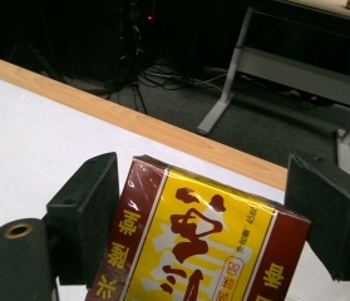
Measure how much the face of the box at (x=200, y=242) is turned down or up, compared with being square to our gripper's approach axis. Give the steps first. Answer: Normal (right, down, forward): [-0.09, -0.02, -1.00]
Fingers: [0.01, -0.31, 0.95]
Result: Up by 19°
